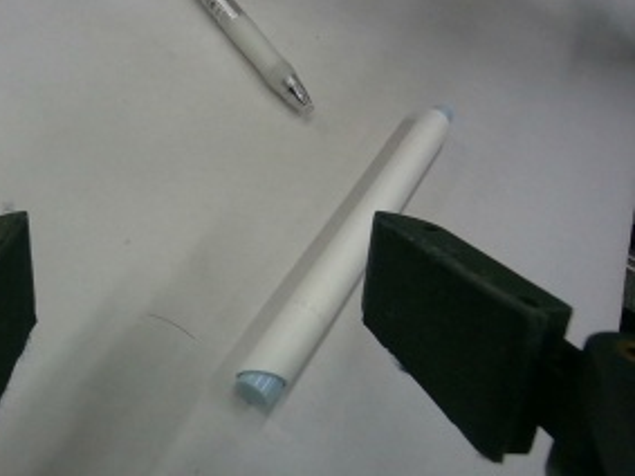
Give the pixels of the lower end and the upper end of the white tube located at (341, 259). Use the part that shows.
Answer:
(250, 402) and (438, 107)
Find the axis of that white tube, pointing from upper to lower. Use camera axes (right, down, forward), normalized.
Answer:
[-0.41, 0.60, -0.68]
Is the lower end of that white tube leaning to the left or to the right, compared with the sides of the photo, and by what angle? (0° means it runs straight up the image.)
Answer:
left by 33 deg
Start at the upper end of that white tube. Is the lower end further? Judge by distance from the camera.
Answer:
no
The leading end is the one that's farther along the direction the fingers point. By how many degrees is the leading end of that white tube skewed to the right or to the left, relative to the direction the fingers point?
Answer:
right by 41 deg
